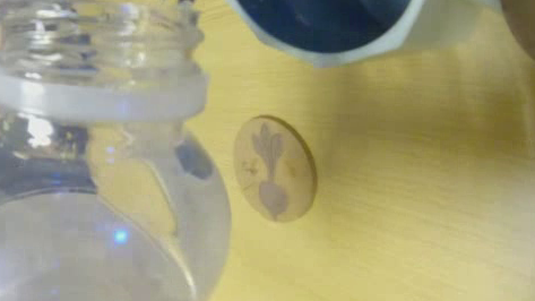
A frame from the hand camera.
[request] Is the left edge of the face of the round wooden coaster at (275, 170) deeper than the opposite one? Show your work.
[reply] Normal (right, down, forward): (-0.77, 0.23, -0.60)
Result: yep
